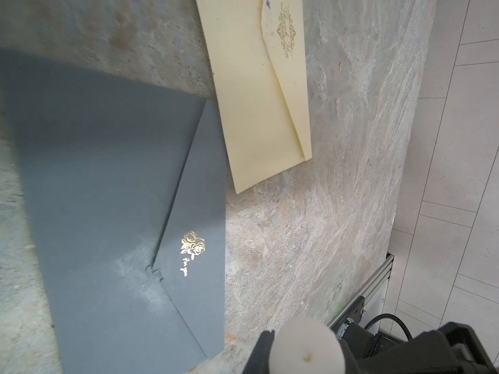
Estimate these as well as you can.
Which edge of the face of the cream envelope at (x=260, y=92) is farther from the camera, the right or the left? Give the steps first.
Normal (right, down, forward): x=0.61, y=0.20, z=-0.77
Result: Right.
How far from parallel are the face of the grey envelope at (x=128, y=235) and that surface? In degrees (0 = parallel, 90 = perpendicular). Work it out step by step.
Normal (right, down, forward): x=0.60, y=0.18, z=-0.78
Other normal: x=0.61, y=0.20, z=-0.77
Result: 1 degree.
